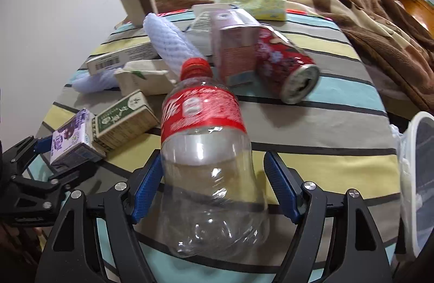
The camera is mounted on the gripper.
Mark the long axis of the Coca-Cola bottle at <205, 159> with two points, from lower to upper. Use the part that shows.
<218, 259> and <196, 57>
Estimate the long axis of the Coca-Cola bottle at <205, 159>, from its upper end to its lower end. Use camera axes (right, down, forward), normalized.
(0.13, 0.96, -0.25)
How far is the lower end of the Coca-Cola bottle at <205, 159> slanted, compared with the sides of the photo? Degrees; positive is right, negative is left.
6
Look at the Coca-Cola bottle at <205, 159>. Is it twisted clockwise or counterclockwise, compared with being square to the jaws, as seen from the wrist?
counterclockwise
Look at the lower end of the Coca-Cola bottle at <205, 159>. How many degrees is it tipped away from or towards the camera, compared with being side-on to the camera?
13° towards the camera
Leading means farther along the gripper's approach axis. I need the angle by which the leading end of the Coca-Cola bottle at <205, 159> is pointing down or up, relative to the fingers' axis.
50° up
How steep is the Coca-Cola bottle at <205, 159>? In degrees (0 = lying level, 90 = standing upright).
12°
